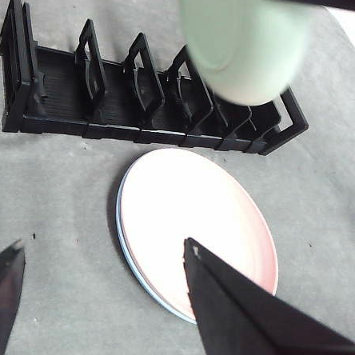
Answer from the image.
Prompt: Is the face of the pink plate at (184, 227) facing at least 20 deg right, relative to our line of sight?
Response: Yes.

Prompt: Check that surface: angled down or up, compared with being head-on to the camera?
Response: Up.

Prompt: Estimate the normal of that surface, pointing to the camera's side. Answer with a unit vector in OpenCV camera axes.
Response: [0.56, -0.44, -0.70]

